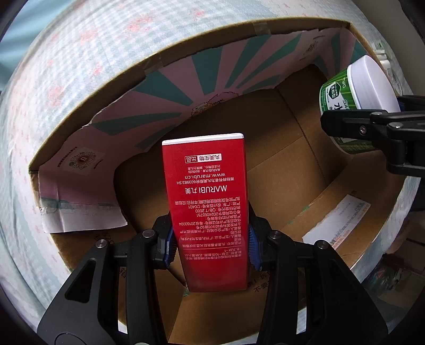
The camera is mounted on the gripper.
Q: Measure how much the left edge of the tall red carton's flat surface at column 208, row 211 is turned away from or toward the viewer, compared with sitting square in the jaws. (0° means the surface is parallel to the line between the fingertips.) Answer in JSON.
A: {"direction": "none", "degrees": 0}
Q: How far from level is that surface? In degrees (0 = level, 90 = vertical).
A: 5 deg
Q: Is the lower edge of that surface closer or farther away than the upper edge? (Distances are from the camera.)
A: farther away
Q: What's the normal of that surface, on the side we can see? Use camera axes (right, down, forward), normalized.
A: [0.01, 0.14, -0.99]
